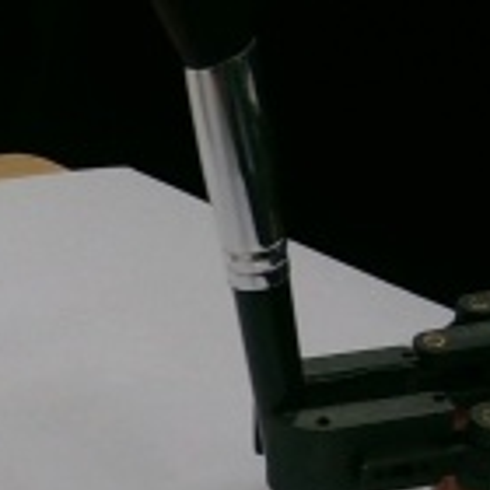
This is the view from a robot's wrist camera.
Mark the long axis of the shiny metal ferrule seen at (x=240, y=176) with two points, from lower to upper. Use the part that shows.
(x=261, y=289) and (x=216, y=55)

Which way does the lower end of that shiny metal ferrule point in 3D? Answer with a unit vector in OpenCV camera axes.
(0.19, 0.87, 0.45)

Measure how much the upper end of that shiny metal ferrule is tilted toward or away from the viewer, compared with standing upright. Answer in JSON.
{"direction": "toward", "degrees": 12}

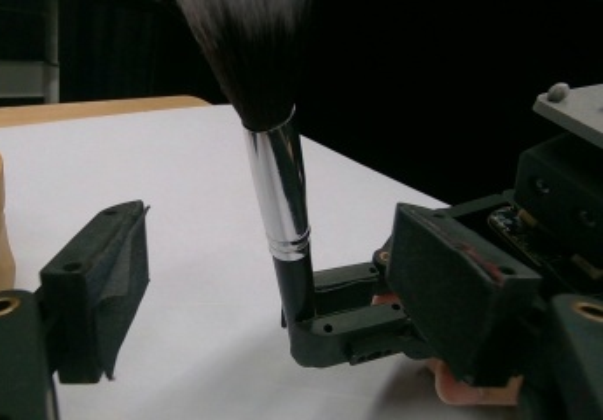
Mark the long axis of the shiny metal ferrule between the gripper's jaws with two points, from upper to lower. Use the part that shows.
(x=270, y=116) and (x=291, y=260)

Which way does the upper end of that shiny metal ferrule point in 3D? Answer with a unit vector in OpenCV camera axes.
(-0.07, -0.73, -0.68)

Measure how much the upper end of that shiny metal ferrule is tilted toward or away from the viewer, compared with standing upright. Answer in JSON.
{"direction": "toward", "degrees": 18}

